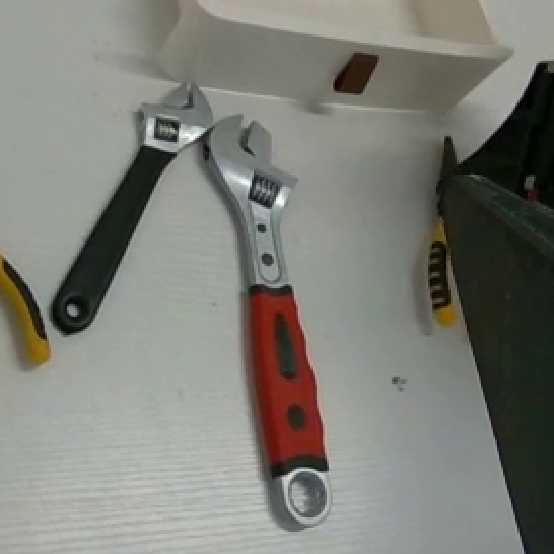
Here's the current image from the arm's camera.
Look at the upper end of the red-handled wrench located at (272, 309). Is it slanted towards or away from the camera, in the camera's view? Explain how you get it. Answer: Ends: upper (241, 115); lower (307, 526)
Axis, lower to upper (right, down, forward): x=-0.15, y=-0.93, z=0.33
Result: away
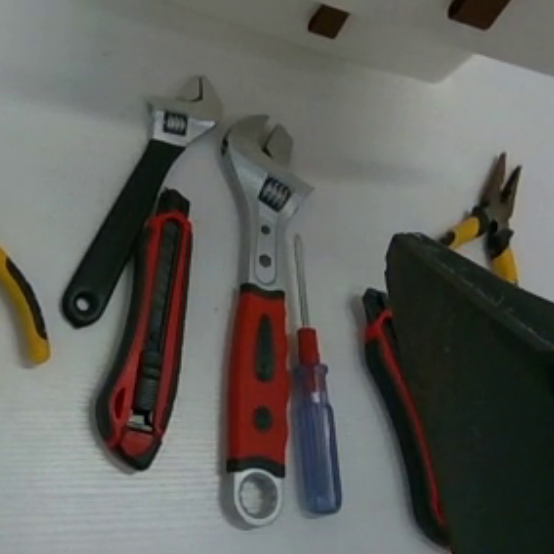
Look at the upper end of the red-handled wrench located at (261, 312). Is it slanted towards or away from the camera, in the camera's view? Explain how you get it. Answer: Ends: upper (270, 116); lower (251, 525)
Axis, lower to upper (right, down, forward): x=0.04, y=-0.92, z=0.39
Result: away
